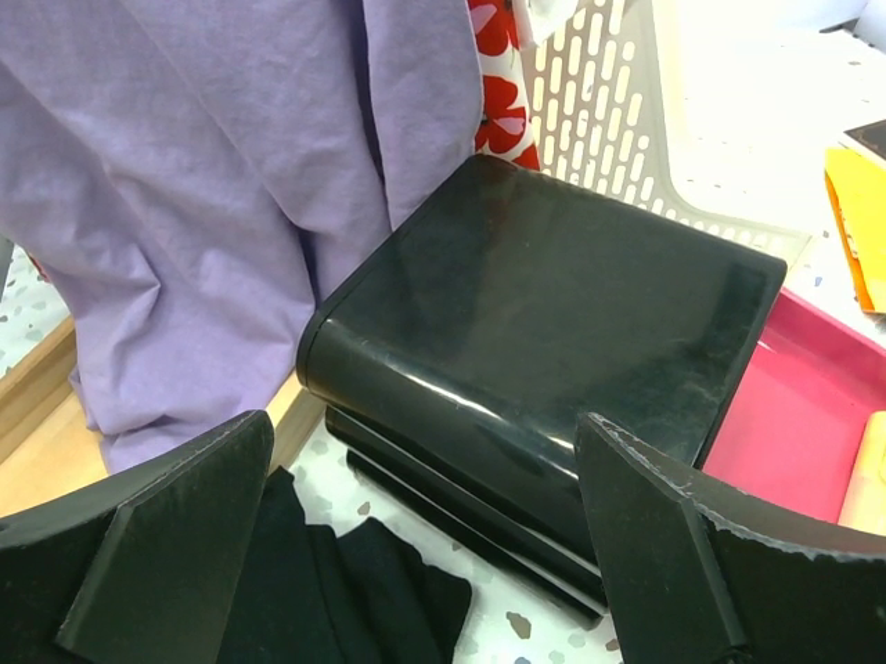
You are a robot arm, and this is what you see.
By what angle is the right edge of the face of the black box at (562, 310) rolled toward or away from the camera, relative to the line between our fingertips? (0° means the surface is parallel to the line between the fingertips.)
5° toward

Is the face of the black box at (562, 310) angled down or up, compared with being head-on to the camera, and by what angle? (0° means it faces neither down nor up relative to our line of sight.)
39° up

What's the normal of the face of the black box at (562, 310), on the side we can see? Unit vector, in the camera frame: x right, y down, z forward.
(-0.09, -0.59, -0.80)

